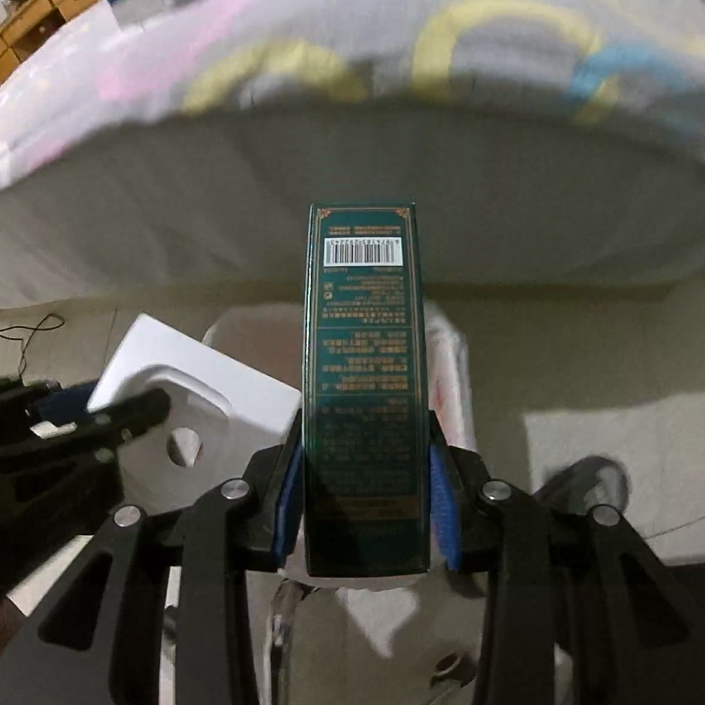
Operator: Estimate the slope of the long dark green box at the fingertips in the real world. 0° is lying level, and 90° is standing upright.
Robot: 5 deg
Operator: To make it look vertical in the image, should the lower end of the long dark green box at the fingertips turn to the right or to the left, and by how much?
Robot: 0 deg
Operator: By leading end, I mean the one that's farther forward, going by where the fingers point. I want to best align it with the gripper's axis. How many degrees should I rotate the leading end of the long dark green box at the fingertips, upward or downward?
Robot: turn it 59 deg downward
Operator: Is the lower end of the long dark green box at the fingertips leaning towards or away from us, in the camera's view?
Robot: towards us
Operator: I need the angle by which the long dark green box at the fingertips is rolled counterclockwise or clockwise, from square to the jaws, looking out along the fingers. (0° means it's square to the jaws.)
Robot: 0 deg
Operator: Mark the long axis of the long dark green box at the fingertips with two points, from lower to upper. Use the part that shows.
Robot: column 367, row 577 and column 366, row 203
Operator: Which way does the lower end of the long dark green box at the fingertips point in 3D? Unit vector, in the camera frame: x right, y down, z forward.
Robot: x=-0.01, y=0.97, z=-0.22
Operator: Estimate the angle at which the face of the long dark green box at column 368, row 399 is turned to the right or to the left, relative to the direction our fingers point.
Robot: 1 deg to the right
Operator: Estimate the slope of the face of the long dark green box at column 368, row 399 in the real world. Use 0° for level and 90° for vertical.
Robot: 8 deg
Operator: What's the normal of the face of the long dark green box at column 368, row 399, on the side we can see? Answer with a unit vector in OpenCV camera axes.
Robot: x=-0.02, y=-0.23, z=-0.97
